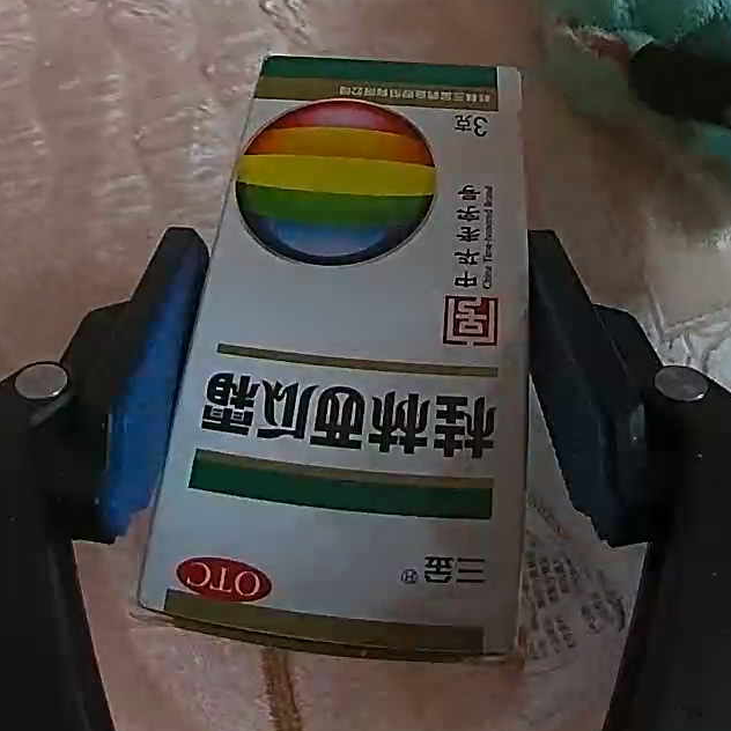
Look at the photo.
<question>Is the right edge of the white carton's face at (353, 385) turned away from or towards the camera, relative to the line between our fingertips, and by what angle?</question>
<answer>3° towards</answer>
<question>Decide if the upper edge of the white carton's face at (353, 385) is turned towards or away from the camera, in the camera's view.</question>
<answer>away</answer>
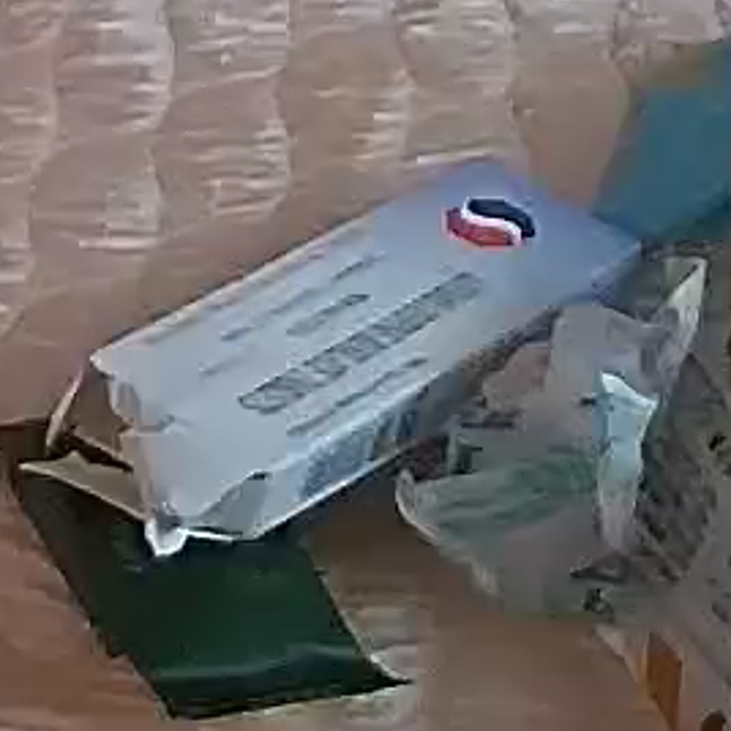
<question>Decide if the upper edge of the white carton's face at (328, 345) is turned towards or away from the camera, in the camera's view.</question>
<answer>away</answer>
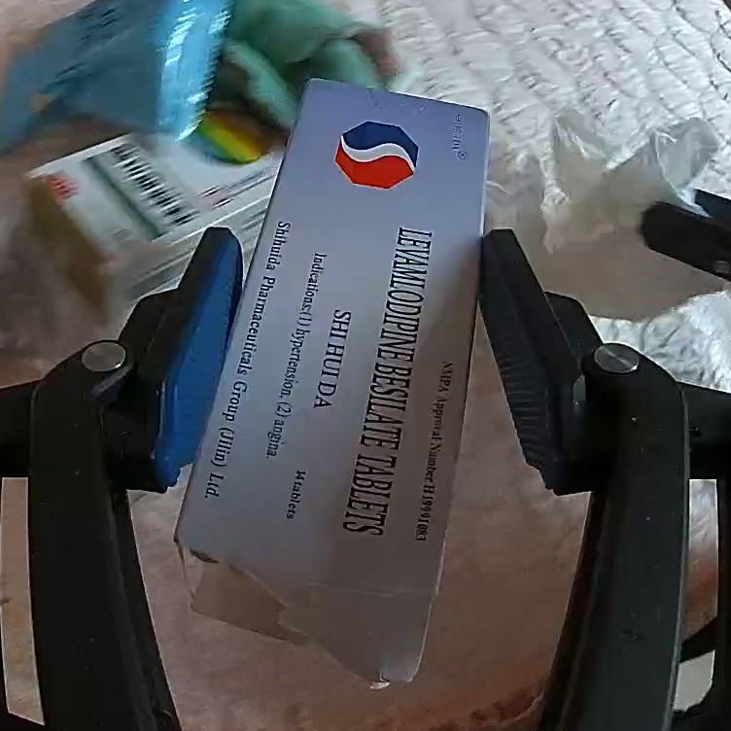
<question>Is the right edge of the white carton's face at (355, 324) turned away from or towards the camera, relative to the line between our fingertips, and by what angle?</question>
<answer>2° away</answer>
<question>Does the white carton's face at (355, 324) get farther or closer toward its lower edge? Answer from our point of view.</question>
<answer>closer</answer>
